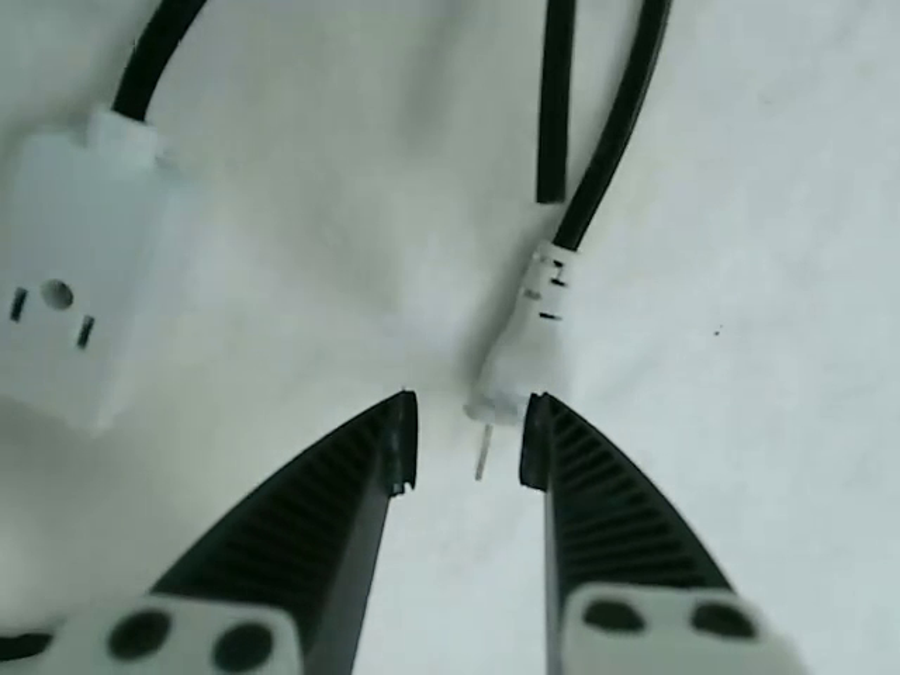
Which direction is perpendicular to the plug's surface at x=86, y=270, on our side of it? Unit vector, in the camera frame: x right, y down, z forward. (0.05, 0.38, -0.92)
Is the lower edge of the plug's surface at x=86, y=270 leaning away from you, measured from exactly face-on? yes
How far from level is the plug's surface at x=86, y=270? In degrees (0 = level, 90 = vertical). 2°
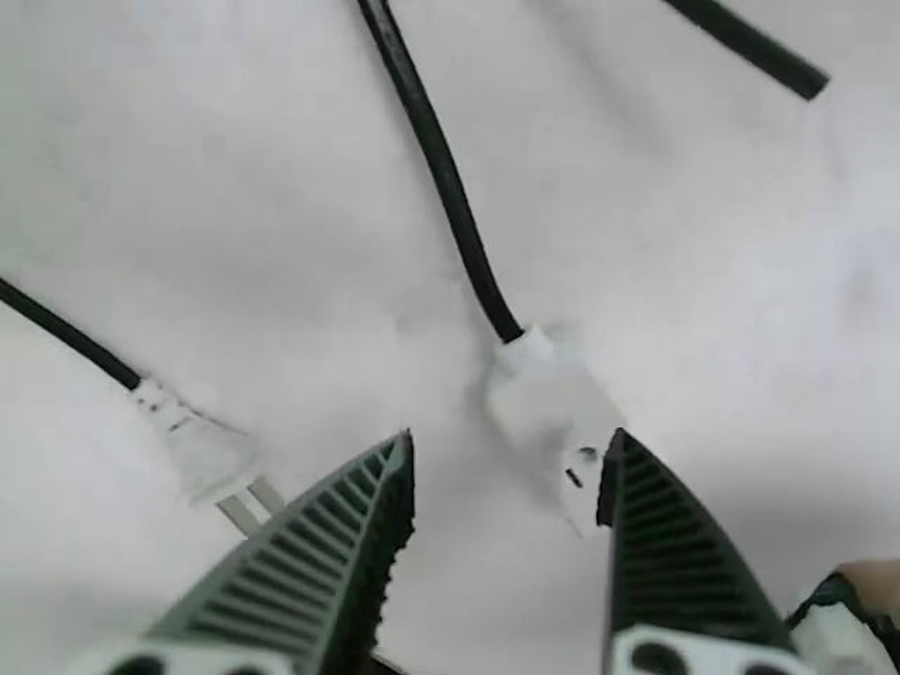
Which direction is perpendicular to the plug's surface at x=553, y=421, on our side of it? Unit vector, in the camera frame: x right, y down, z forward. (-0.05, 0.56, -0.82)
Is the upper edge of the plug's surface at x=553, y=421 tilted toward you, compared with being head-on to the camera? yes
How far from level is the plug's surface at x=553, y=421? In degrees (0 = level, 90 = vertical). 1°
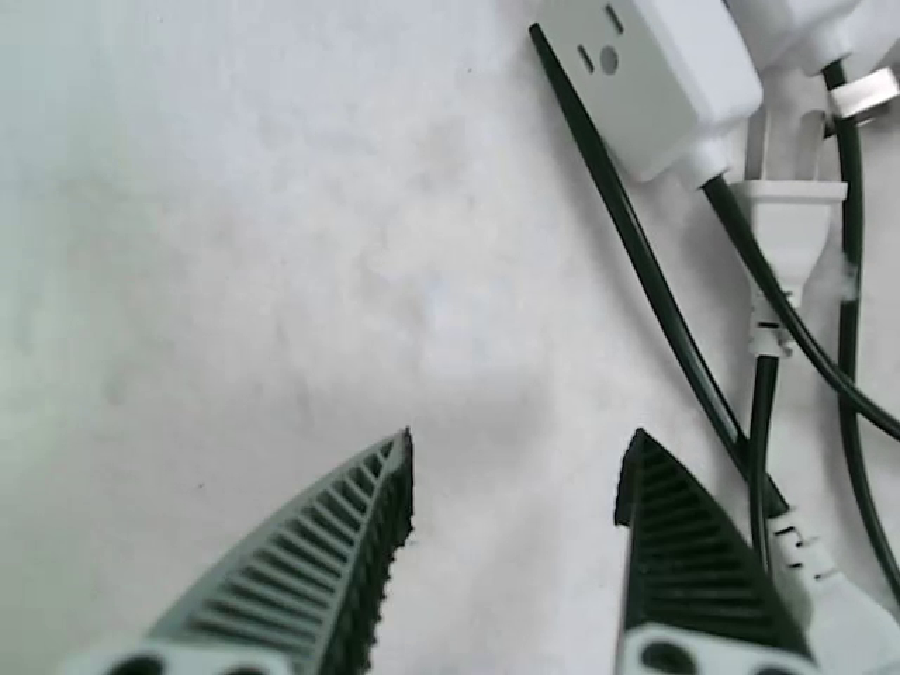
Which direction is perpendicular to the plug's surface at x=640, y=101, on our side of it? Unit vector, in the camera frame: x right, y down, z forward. (-0.77, 0.45, -0.46)
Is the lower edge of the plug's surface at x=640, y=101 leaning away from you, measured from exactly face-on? yes
